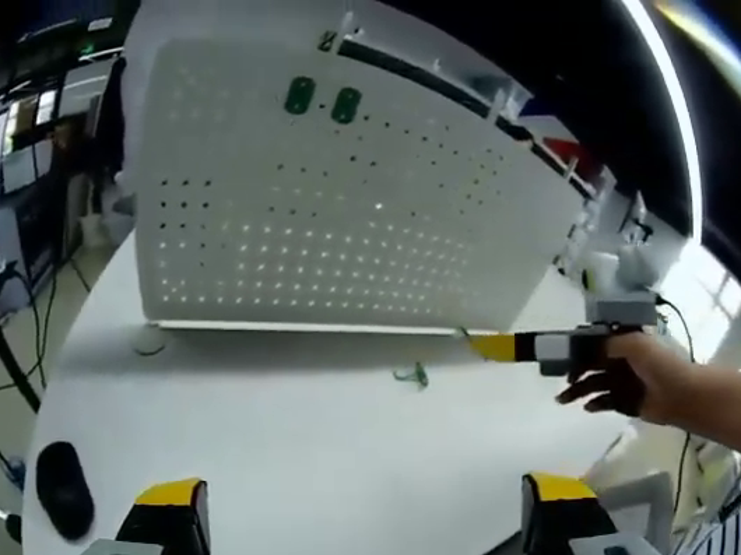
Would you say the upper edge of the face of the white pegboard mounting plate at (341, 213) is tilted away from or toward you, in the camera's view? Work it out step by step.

Normal (right, down, forward): (0.33, 0.52, -0.79)
Result: toward

